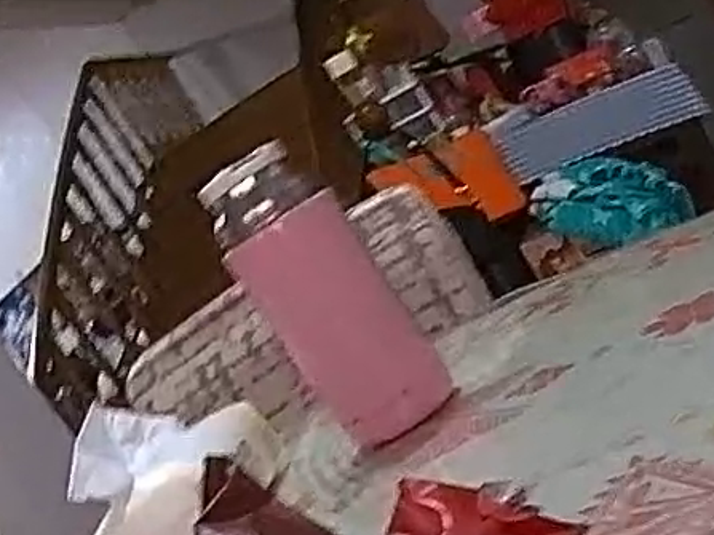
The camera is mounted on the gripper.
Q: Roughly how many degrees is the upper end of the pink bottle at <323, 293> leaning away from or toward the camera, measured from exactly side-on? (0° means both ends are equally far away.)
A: 2° toward.
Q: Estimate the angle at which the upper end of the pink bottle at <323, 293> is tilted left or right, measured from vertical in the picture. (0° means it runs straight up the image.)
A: 33° left.
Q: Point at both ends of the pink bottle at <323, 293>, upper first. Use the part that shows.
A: <236, 161> and <411, 429>
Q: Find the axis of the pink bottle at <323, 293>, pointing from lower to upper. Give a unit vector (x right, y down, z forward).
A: x=-0.53, y=-0.85, z=-0.03
